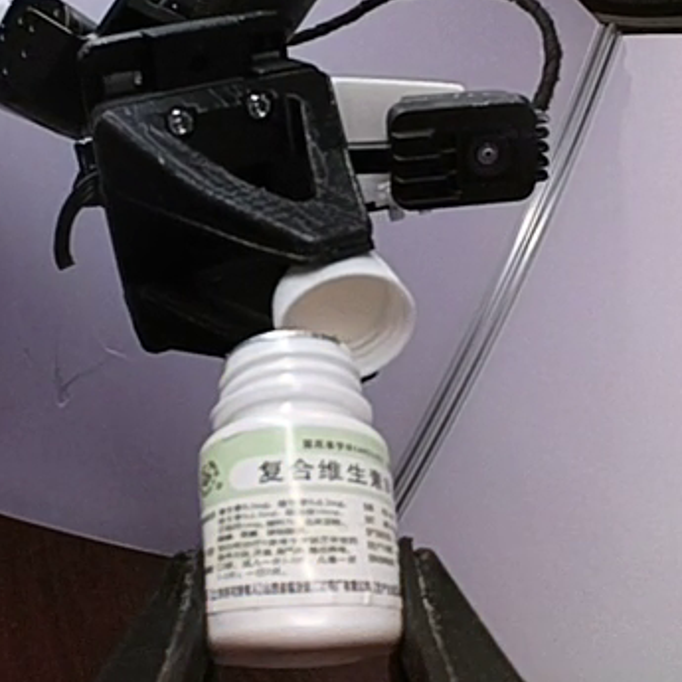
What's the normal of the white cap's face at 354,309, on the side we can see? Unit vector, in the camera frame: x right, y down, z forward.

x=0.14, y=0.58, z=-0.80

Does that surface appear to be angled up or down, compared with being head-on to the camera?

down

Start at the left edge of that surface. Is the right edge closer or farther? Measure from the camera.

farther

